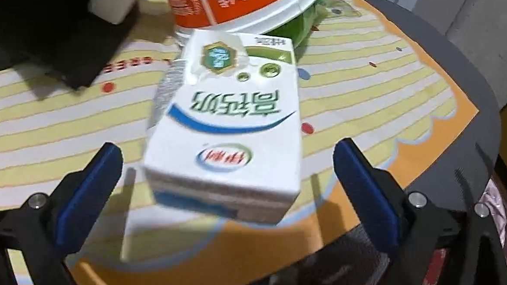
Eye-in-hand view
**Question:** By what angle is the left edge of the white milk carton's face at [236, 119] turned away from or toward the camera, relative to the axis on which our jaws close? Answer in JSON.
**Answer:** {"direction": "away", "degrees": 3}

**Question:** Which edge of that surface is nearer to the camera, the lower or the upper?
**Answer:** Lower

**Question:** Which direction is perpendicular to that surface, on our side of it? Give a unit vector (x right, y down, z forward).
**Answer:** x=0.04, y=-0.57, z=-0.82

